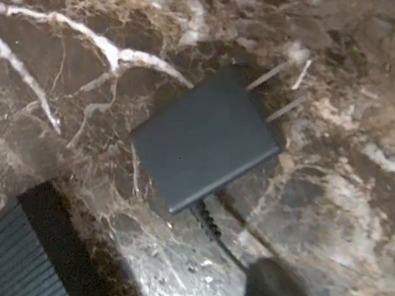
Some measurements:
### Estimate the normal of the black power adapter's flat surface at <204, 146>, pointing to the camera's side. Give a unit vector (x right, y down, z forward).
x=-0.27, y=0.16, z=-0.95

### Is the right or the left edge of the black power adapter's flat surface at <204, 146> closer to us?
The right edge.

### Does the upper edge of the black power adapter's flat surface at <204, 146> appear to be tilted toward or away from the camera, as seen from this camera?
Toward the camera.

